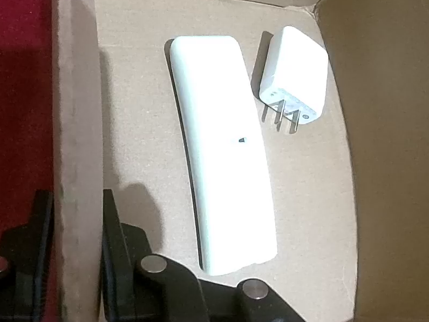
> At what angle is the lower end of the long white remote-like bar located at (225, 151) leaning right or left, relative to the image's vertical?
9° right
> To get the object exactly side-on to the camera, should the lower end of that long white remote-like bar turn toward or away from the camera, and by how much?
turn it 7° away from the camera
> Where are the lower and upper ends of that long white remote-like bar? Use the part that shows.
(238, 272) and (199, 31)
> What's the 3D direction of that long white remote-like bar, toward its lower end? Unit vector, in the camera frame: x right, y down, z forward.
x=0.16, y=0.98, z=-0.09
